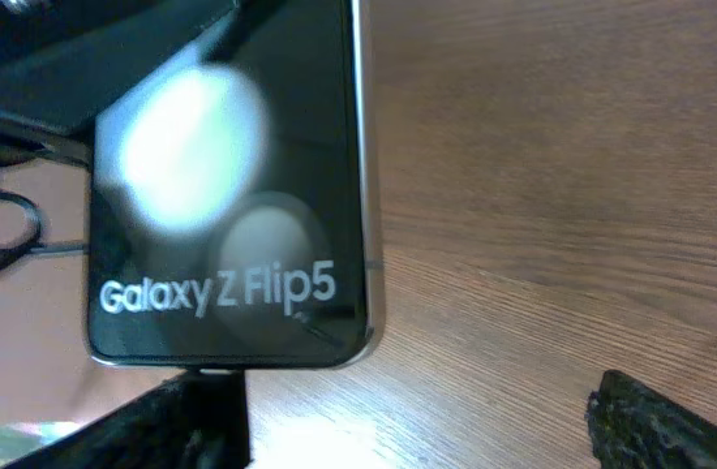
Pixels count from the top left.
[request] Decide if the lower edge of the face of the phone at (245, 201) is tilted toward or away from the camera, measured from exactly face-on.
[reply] Toward the camera.
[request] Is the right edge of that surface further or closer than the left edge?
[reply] Closer.
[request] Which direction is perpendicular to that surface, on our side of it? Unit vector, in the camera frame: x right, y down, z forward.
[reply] (-0.43, -0.10, -0.90)
